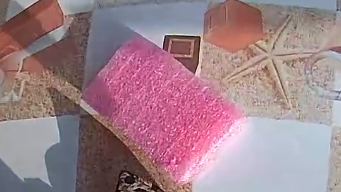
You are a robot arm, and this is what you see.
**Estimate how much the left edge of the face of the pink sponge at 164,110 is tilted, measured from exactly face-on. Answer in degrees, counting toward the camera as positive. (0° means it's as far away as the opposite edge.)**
-18

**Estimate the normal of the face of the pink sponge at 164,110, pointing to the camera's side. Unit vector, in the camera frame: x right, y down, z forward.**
[-0.29, -0.16, -0.94]

